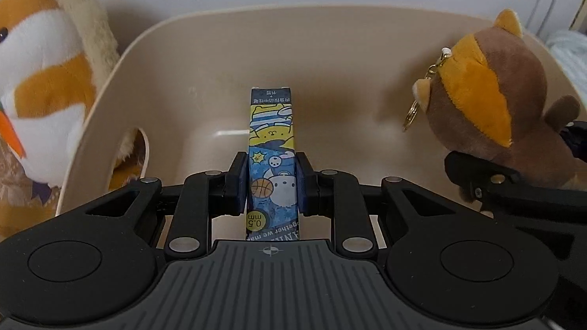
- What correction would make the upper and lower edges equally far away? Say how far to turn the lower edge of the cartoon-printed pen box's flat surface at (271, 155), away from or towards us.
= turn it away from us by 31 deg
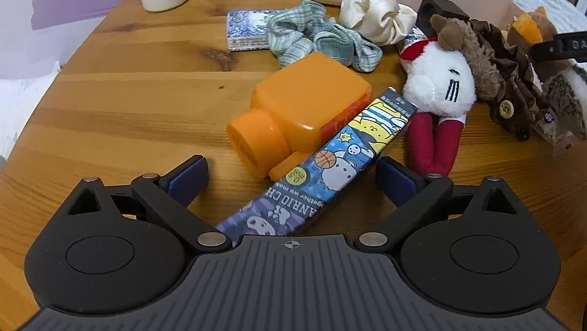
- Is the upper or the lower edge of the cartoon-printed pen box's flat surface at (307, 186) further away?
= upper
